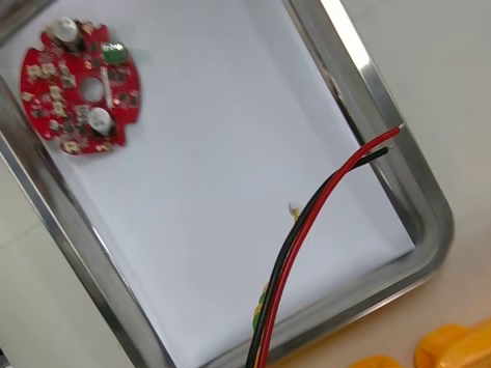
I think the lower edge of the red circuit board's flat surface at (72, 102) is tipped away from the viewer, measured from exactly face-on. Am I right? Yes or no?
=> No
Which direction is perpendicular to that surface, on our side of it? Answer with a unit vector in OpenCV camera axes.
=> (0.06, -0.16, -0.99)
